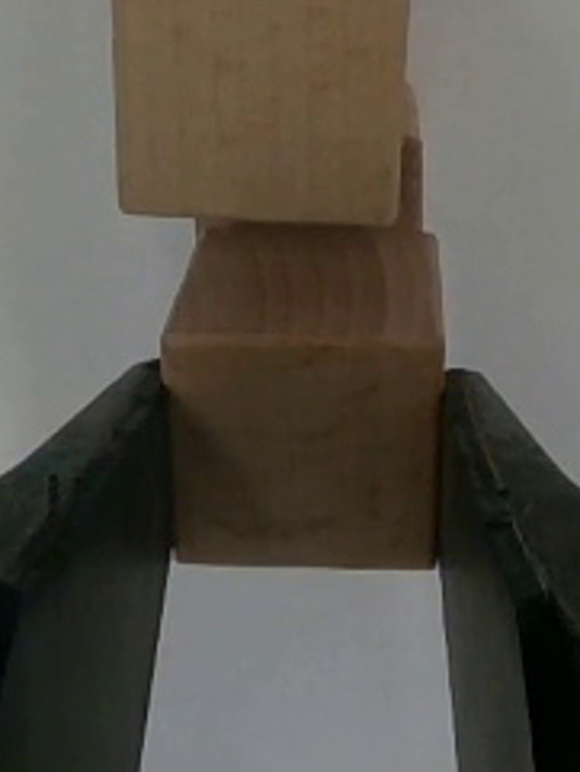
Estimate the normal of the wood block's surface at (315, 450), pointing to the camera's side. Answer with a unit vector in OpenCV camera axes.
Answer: [0.00, 0.51, -0.86]
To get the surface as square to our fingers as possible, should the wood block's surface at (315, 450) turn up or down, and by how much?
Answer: turn it down by 26 deg
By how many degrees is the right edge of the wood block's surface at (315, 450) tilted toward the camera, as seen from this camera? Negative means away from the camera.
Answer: -1
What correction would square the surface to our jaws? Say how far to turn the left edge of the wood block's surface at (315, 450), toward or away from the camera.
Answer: turn it away from the camera by 3 deg
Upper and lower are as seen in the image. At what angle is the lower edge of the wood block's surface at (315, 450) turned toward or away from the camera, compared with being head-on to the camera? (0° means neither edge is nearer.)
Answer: away by 34 deg
